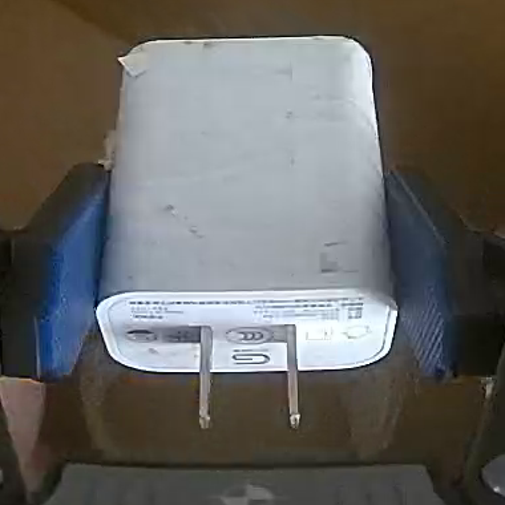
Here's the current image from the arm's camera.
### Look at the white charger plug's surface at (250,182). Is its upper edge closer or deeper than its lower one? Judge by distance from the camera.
deeper

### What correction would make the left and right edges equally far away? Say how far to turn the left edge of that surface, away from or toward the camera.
turn it 2 degrees toward the camera

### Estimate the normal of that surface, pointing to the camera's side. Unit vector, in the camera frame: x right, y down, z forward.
(-0.02, -0.49, -0.87)

